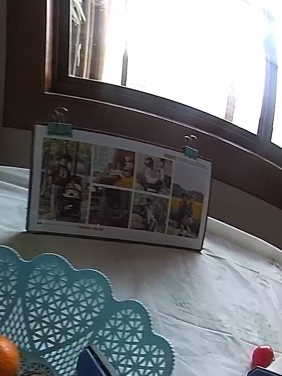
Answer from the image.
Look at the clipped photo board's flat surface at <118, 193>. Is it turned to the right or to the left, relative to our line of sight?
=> right
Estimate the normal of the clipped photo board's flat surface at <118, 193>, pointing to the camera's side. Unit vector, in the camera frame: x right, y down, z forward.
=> x=0.47, y=0.05, z=-0.88
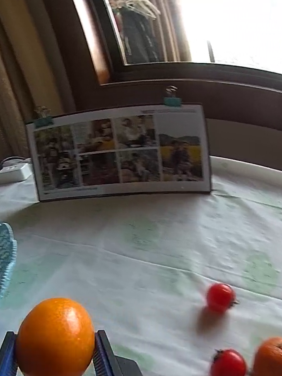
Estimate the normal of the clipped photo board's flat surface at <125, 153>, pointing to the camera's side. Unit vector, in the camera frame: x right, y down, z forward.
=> x=-0.02, y=0.12, z=-0.99
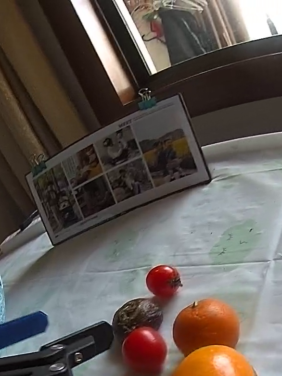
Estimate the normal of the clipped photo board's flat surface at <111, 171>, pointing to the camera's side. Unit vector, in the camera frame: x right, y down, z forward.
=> x=-0.32, y=0.08, z=-0.95
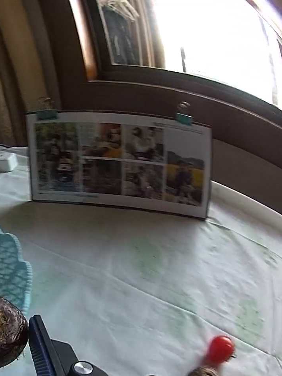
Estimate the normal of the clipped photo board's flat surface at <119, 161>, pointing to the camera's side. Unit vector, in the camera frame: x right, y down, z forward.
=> x=0.13, y=0.14, z=-0.98
